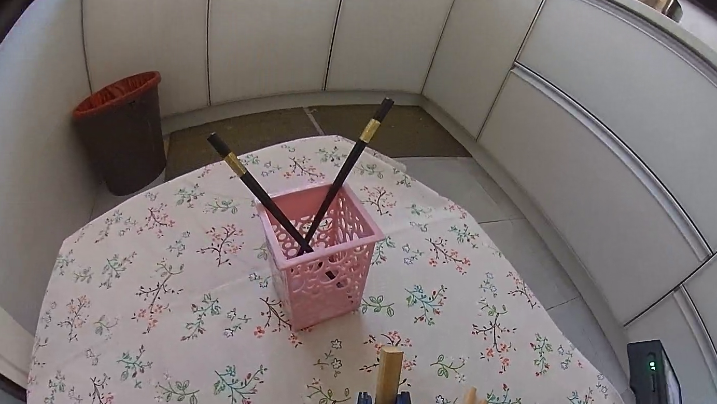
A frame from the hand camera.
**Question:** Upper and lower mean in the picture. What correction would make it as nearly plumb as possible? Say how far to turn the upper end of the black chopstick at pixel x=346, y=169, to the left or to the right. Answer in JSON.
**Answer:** {"turn": "left", "degrees": 23}

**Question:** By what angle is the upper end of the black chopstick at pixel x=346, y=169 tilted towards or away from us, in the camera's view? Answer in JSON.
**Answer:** {"direction": "towards", "degrees": 5}

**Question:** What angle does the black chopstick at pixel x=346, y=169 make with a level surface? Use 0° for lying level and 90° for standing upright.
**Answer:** 55°

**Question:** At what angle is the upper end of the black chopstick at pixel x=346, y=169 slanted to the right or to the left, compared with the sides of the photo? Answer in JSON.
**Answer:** {"direction": "right", "degrees": 31}

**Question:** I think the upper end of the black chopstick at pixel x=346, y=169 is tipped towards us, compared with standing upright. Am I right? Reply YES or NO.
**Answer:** NO

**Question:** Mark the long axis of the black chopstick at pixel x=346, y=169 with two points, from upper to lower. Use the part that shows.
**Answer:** x=390, y=99 and x=305, y=243

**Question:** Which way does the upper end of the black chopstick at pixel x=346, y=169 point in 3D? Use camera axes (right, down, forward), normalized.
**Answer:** x=0.49, y=-0.86, z=-0.15

